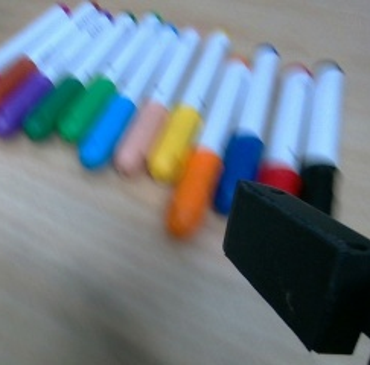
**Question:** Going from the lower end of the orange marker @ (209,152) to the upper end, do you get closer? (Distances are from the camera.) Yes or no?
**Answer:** no

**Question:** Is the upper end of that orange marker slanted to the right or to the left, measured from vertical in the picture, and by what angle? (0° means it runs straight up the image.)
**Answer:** right by 19°

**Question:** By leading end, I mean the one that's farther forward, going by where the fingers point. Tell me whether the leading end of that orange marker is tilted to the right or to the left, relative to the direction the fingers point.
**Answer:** right

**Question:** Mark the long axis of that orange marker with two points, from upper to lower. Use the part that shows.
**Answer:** (241,59) and (179,236)

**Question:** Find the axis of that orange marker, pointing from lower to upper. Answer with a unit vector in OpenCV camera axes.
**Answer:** [0.26, -0.72, 0.64]

